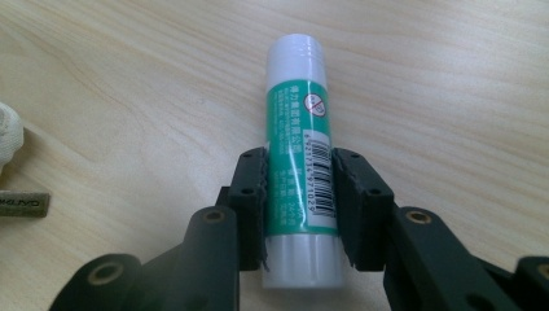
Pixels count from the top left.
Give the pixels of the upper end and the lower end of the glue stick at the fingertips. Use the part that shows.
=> (293, 34) and (303, 287)
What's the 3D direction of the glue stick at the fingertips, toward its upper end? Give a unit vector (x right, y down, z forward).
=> x=0.00, y=-0.92, z=0.39
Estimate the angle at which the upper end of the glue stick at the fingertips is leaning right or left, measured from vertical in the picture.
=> 2 degrees left
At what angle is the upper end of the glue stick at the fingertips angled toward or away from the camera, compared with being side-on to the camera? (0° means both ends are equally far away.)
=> 26 degrees away from the camera
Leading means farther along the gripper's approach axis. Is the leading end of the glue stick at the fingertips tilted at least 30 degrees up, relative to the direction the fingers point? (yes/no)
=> yes
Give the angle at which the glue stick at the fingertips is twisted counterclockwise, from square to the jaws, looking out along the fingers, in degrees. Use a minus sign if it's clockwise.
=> 0
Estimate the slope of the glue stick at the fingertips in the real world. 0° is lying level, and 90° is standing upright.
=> 4 degrees
